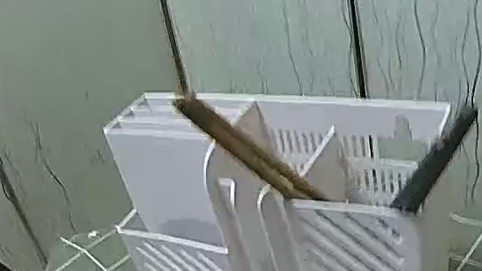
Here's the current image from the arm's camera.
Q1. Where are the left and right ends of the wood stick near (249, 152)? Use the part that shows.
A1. (177, 95) and (322, 208)

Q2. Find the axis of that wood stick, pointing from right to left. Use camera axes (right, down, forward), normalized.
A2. (-0.64, -0.51, -0.58)

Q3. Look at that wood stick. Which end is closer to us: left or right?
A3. left

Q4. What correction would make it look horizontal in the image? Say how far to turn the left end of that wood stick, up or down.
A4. turn it down by 38 degrees

